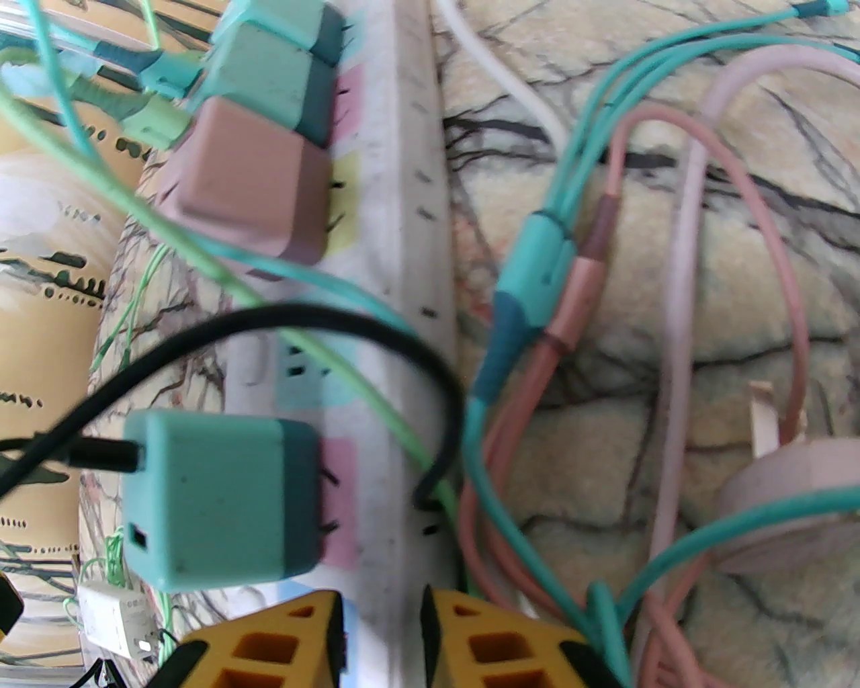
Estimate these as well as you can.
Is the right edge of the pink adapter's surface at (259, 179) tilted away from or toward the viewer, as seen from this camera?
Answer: Away
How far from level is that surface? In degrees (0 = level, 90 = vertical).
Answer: 86°
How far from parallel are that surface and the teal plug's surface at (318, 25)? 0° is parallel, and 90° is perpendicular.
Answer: 3°
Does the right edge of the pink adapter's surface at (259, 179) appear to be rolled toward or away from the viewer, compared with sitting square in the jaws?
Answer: Away
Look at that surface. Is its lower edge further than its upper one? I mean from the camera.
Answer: No
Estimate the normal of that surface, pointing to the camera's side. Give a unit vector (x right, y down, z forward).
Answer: [0.77, -0.14, -0.62]
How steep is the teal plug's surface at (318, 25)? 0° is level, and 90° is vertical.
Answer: 89°
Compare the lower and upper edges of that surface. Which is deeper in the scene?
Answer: Upper
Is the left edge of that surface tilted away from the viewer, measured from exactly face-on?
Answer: No
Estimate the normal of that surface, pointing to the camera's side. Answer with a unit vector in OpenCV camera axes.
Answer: [0.81, -0.12, -0.58]
